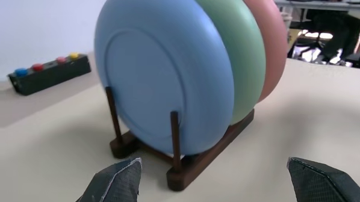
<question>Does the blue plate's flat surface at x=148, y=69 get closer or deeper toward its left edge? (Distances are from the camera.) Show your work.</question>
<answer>Normal (right, down, forward): x=-0.57, y=0.40, z=-0.71
Result: deeper</answer>
